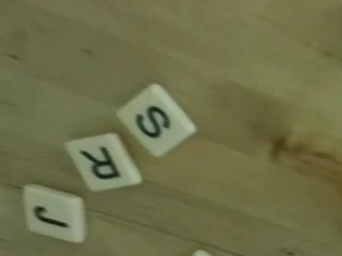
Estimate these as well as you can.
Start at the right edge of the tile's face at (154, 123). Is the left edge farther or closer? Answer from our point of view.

Farther.

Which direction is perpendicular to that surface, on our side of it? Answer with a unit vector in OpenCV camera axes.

[-0.46, 0.26, -0.85]

